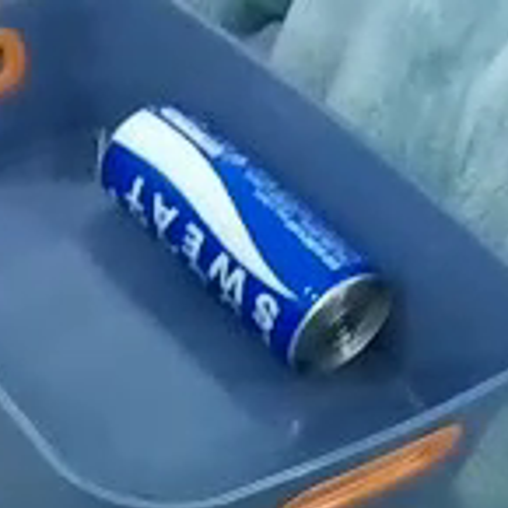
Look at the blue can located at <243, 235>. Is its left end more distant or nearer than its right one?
more distant

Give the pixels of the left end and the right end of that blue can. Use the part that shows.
<116, 129> and <365, 345>

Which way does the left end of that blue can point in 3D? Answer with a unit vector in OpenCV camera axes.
[-0.64, -0.58, 0.50]

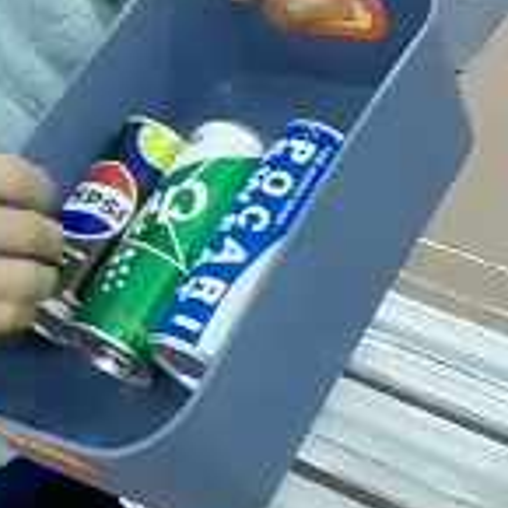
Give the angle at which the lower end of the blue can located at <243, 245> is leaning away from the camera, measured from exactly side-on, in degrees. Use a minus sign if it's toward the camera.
-25

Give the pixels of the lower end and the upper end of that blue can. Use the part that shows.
<166, 370> and <324, 122>

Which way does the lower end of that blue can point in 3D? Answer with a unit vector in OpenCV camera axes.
[-0.49, 0.77, -0.42]

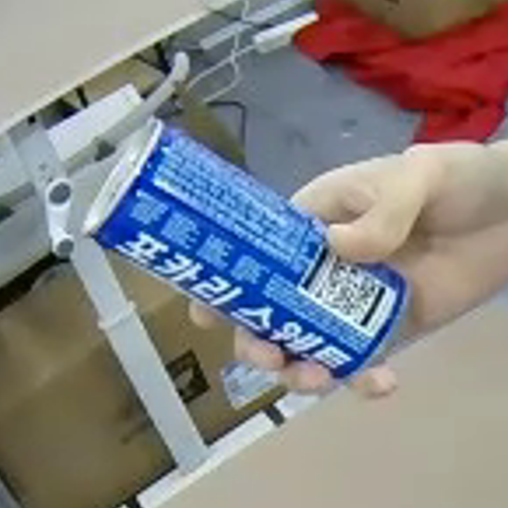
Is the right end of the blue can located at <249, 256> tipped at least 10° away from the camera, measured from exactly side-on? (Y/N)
Y

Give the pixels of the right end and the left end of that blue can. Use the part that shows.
<384, 345> and <114, 168>

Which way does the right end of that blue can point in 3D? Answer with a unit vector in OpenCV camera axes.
[0.78, 0.53, 0.33]

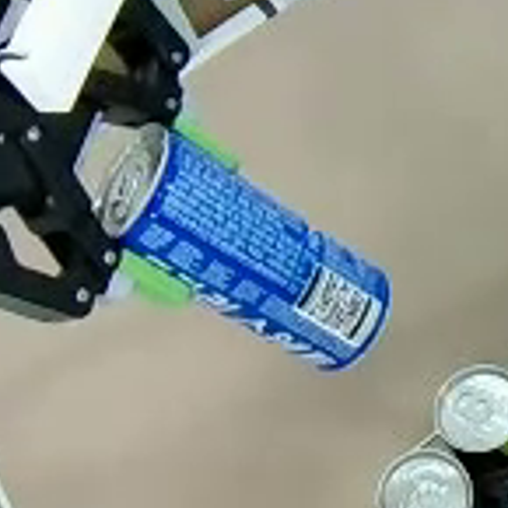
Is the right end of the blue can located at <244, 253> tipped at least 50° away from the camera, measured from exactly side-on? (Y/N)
N

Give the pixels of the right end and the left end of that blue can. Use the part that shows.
<376, 334> and <114, 170>

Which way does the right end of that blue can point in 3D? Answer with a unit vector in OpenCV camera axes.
[0.72, 0.44, 0.54]

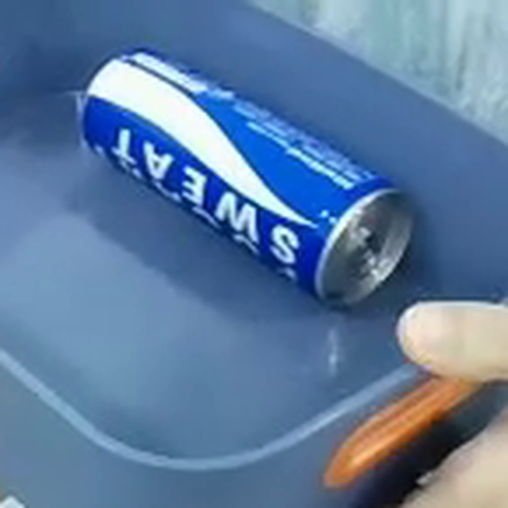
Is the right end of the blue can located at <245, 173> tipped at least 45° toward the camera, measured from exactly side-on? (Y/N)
N

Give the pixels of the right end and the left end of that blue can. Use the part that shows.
<393, 271> and <91, 82>

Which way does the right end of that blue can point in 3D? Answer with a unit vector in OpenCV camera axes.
[0.72, 0.50, -0.49]

